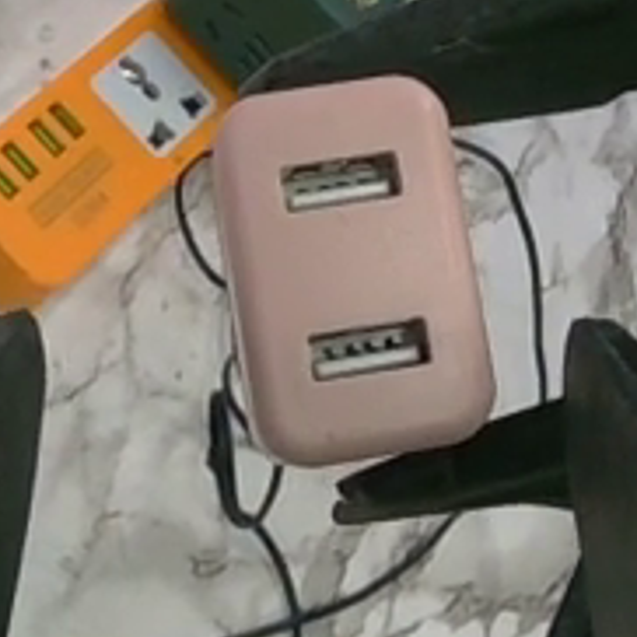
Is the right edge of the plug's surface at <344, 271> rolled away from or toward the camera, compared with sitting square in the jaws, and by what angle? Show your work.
Normal (right, down, forward): x=0.10, y=-0.07, z=-0.99
Line between the fingertips: x=1.00, y=0.00, z=-0.03
Result: Away by 7°.
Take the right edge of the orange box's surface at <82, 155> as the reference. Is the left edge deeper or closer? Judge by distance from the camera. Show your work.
Normal (right, down, forward): x=0.52, y=-0.28, z=-0.80
Result: Closer.
